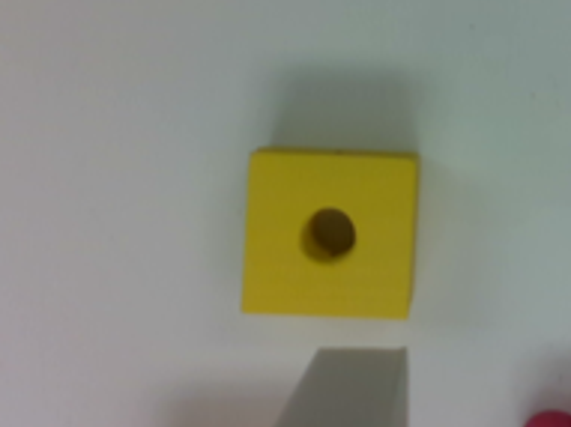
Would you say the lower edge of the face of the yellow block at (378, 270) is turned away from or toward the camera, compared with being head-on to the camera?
Away
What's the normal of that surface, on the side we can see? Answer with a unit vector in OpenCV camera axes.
x=-0.17, y=0.13, z=-0.98
